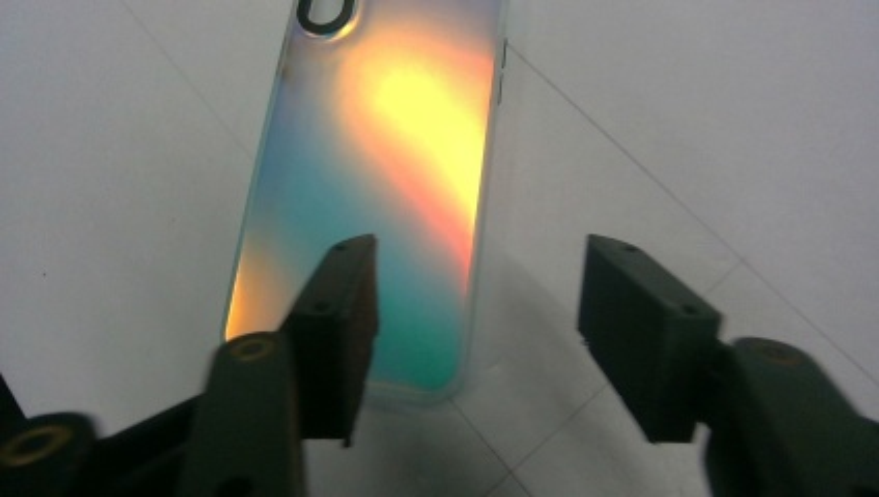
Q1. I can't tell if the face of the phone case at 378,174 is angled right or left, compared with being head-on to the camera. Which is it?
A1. Left

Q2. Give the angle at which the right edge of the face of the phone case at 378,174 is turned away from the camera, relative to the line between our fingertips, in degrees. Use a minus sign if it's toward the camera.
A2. -7

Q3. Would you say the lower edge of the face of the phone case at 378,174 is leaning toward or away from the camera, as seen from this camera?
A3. Toward the camera

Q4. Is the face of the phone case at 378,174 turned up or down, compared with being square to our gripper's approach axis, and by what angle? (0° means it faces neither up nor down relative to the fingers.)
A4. Up by 29°

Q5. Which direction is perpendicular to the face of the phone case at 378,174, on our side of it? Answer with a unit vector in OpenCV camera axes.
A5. x=-0.11, y=-0.18, z=-0.98

